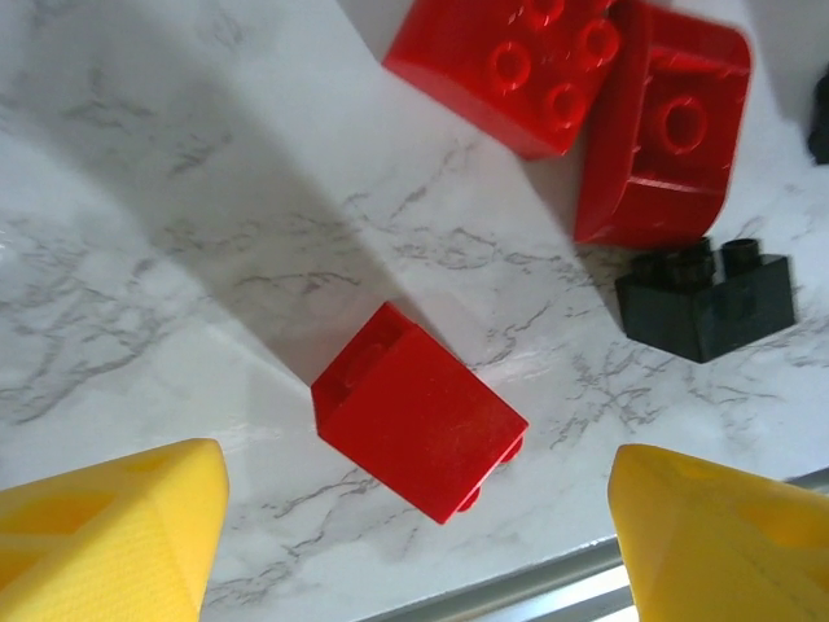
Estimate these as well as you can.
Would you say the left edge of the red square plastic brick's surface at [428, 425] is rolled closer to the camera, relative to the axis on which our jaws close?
Yes
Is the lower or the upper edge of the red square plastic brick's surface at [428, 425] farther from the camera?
The lower edge
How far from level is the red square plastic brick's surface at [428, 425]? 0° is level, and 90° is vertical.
1°
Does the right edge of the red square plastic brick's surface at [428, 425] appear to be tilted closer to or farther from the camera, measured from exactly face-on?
Farther from the camera
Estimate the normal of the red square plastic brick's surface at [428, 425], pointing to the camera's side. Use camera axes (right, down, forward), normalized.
x=0.22, y=0.17, z=-0.96
